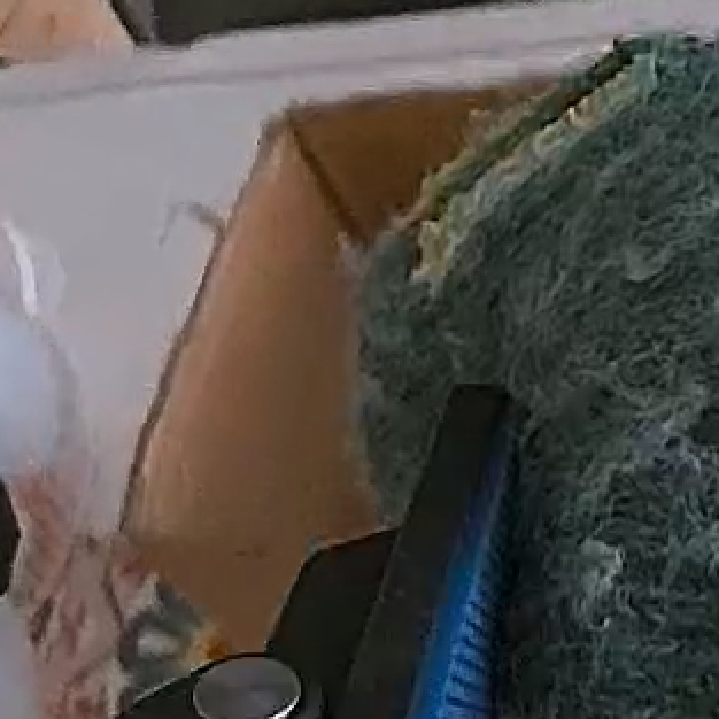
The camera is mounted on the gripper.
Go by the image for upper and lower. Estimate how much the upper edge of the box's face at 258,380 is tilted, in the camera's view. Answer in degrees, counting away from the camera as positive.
6

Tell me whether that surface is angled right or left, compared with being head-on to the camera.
right

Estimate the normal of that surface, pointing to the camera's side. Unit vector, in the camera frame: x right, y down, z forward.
[0.87, -0.07, -0.49]

